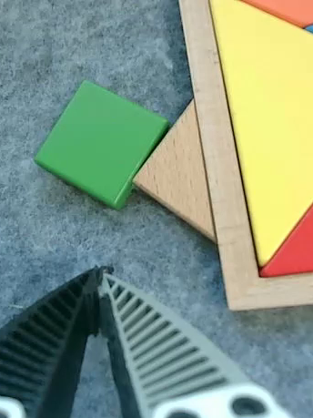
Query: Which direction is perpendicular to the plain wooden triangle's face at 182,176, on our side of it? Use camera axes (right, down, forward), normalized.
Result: x=-0.11, y=-0.19, z=-0.98
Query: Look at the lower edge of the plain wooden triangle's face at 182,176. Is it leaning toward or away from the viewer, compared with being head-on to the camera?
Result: toward
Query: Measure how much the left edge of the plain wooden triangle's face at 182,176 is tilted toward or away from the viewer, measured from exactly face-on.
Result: 3 degrees away
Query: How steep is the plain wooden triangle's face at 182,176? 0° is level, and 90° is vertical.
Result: 3 degrees
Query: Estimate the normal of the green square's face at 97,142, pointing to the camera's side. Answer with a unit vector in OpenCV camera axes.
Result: x=-0.12, y=-0.18, z=-0.98
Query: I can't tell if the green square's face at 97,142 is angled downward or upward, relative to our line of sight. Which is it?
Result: up
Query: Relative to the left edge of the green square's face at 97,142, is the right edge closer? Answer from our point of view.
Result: yes
